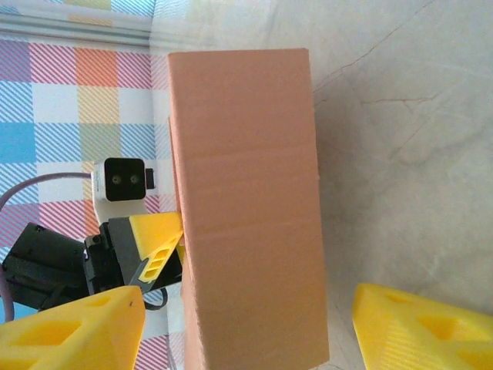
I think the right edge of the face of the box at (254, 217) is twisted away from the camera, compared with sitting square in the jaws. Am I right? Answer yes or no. yes
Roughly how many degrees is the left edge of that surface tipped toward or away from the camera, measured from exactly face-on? toward the camera by 14°
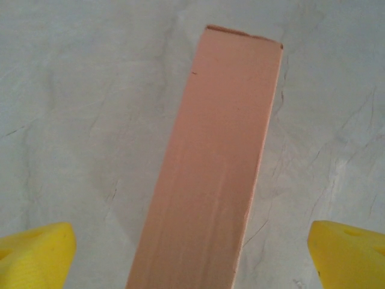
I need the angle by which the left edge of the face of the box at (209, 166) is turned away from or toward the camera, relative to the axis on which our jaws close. away from the camera by 3°
